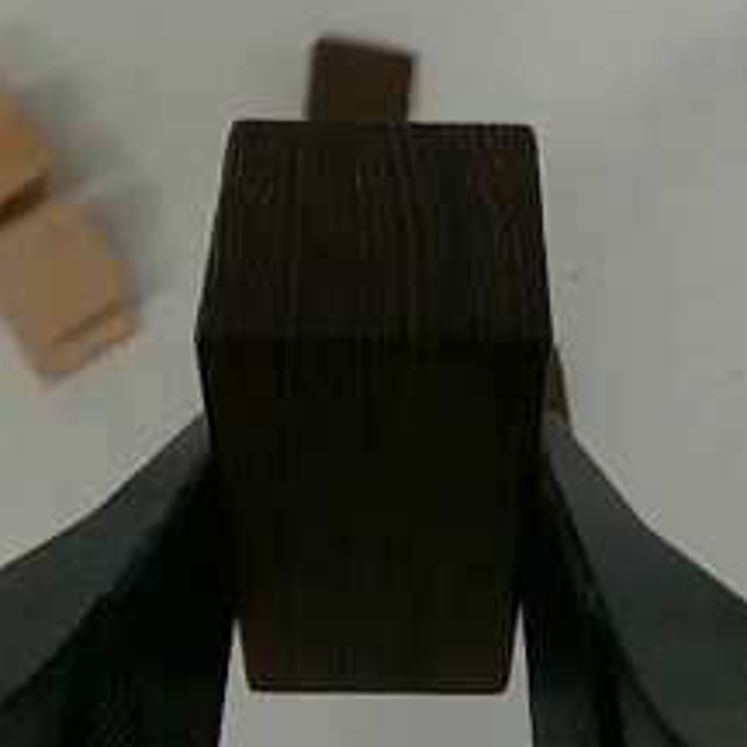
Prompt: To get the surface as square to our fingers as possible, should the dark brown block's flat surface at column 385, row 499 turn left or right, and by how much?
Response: 0 deg.

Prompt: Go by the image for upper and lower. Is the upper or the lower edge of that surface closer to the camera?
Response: Upper.

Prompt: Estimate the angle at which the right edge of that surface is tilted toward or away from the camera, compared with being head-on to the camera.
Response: 3 deg toward.

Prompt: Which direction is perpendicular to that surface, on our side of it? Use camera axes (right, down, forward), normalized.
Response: x=-0.04, y=0.76, z=-0.65

